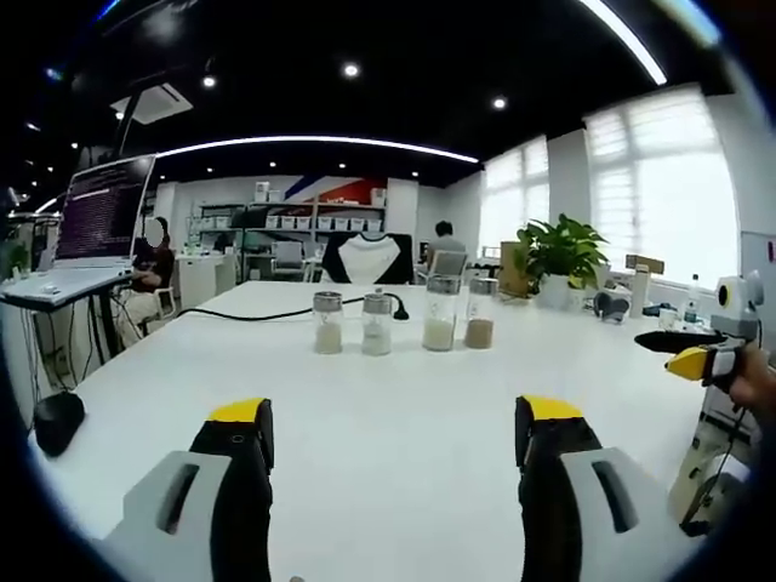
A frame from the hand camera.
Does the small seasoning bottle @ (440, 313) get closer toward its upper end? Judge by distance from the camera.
Yep.
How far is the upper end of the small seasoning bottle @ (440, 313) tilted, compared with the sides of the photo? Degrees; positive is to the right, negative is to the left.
4
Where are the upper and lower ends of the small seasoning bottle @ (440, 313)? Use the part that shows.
(442, 276) and (438, 350)
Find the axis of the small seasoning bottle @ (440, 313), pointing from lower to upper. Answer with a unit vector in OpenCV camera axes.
(0.02, -0.99, -0.14)
